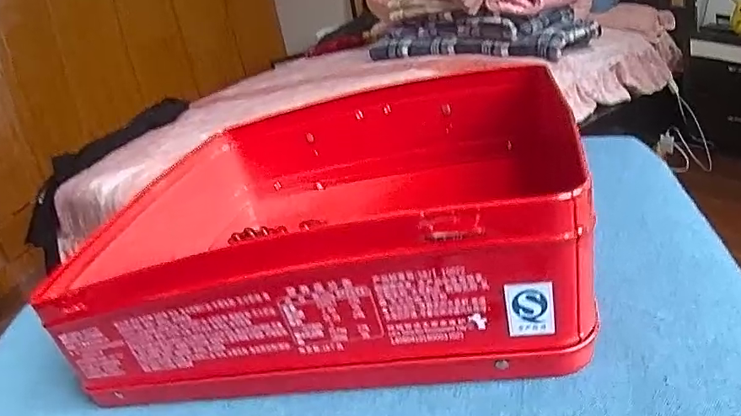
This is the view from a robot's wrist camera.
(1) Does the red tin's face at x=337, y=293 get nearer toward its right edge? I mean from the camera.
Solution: Yes
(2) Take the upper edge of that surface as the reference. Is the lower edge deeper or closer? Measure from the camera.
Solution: Deeper
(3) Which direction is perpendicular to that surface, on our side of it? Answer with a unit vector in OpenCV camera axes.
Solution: (-0.22, 0.43, -0.88)
